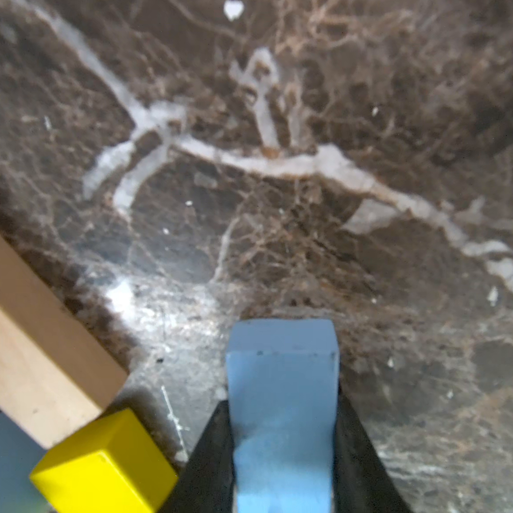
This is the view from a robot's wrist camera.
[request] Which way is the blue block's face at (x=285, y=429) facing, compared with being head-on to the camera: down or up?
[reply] down
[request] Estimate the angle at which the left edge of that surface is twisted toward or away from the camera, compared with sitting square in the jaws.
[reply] 0°
